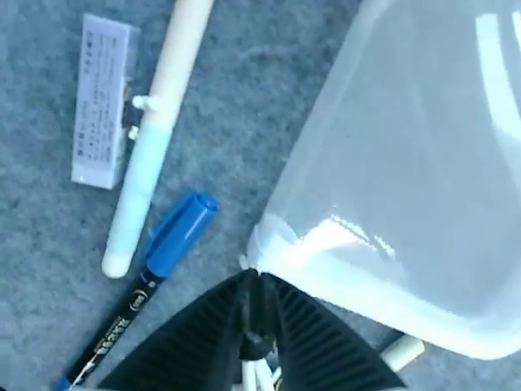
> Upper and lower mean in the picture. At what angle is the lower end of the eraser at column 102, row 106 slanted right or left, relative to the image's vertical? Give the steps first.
Ends: lower column 95, row 187; upper column 109, row 19
Result: left by 5°
